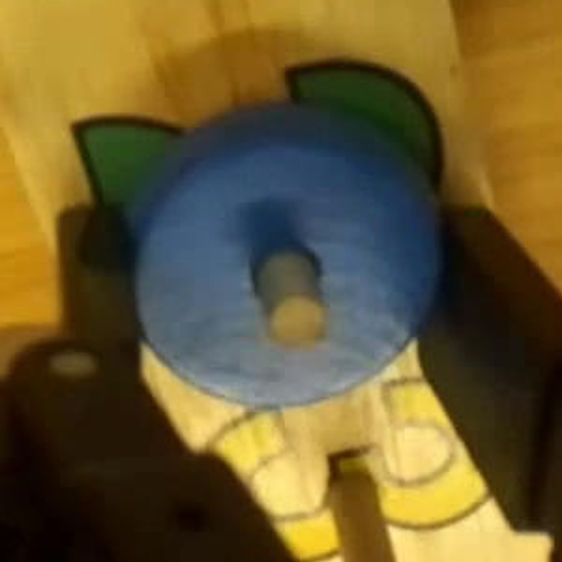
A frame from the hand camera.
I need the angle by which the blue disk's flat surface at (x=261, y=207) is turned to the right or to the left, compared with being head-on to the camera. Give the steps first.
Normal (right, down, forward): [0.11, 0.36, -0.93]
Result: 6° to the right
